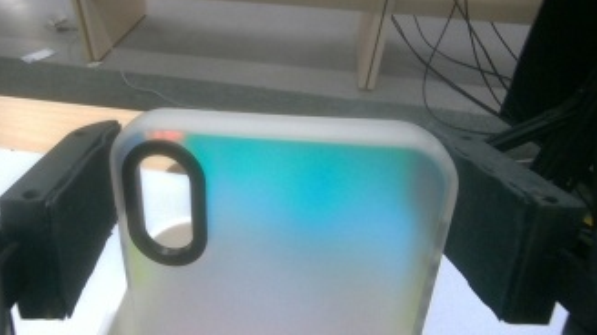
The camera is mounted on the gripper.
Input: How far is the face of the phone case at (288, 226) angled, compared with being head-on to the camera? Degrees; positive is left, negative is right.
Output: -6
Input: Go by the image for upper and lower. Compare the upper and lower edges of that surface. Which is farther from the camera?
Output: The lower edge
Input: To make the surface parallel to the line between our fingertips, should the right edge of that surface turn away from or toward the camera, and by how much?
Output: Turn it away from the camera by 2°
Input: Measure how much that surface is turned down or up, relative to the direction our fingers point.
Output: Down by 3°
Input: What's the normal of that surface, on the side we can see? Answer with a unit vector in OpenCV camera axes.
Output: [0.12, 0.45, -0.88]
